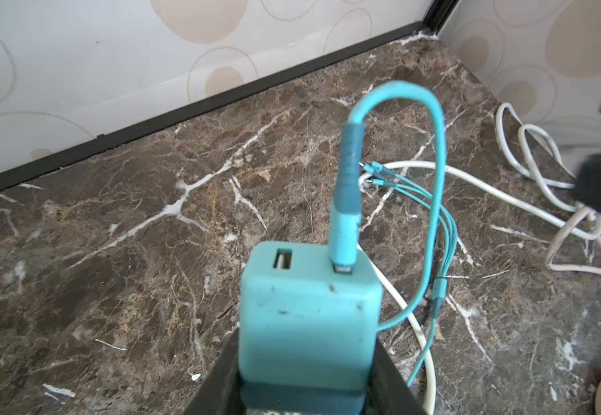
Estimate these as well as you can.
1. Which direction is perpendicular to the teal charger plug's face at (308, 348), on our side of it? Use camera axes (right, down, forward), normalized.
(-0.05, 0.23, -0.97)
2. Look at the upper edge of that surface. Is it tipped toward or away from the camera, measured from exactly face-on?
Toward
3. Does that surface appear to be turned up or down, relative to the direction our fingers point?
Up
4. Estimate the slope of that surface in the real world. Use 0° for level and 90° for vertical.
36 degrees
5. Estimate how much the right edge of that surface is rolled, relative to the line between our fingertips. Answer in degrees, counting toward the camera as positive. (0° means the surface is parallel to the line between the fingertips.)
3
